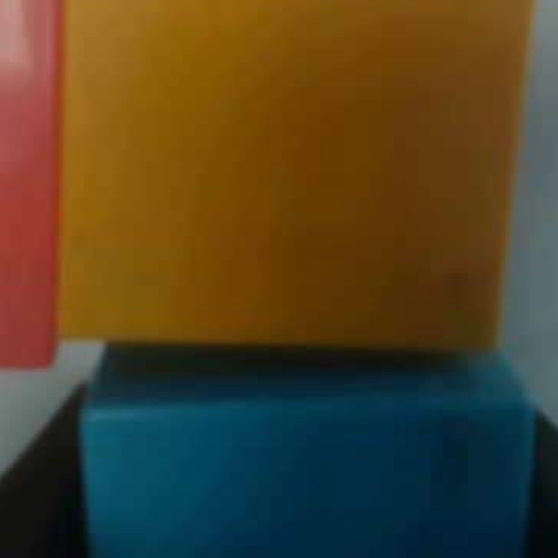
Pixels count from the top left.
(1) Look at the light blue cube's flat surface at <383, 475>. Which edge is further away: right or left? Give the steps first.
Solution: Normal (right, down, forward): x=0.14, y=0.23, z=-0.96
Result: the right edge
